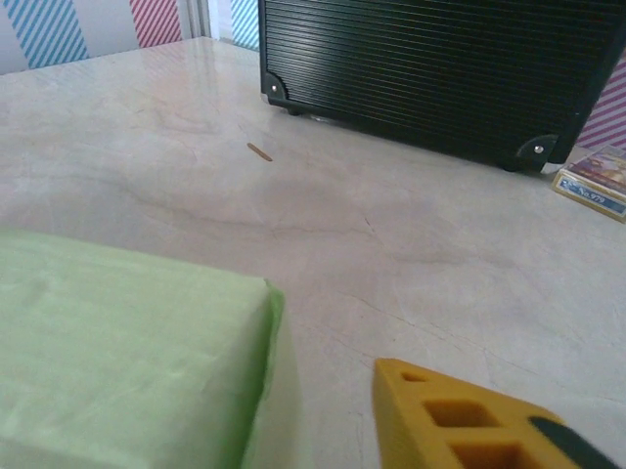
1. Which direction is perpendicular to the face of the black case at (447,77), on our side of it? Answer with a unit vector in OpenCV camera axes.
(-0.46, 0.60, -0.66)
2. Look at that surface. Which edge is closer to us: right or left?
the right edge
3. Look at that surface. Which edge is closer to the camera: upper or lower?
the upper edge
